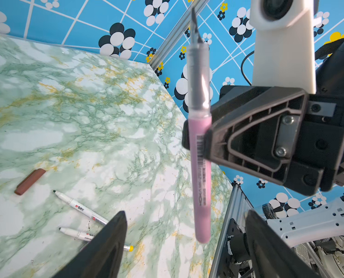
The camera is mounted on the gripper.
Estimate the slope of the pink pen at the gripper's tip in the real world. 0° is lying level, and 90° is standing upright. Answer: 38°.
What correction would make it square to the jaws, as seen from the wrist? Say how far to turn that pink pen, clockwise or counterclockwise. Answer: Turn it clockwise by 3°.
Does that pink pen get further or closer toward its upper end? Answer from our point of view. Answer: Closer.
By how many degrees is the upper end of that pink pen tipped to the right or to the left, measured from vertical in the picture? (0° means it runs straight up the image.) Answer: To the left by 1°.
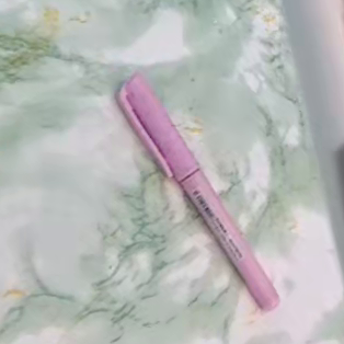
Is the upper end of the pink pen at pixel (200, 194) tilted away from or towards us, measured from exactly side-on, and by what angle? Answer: Towards us by 3°.
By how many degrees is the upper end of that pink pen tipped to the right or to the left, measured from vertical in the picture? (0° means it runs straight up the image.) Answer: To the left by 34°.
